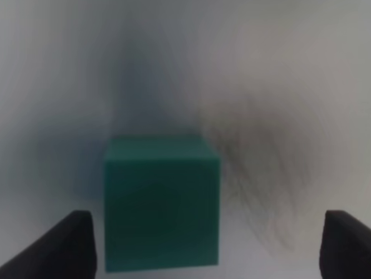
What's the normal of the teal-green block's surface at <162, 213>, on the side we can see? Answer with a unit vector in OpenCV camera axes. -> [0.16, 0.11, -0.98]
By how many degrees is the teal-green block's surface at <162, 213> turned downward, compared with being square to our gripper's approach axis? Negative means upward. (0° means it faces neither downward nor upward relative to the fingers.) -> -18
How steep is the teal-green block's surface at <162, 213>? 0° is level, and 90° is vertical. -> 4 deg.
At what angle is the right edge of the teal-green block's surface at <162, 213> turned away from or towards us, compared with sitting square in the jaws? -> Away by 11 deg.
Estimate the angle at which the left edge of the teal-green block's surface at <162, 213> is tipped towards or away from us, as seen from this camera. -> Towards by 6 deg.
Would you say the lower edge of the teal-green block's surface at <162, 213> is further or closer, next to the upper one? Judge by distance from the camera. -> Further.
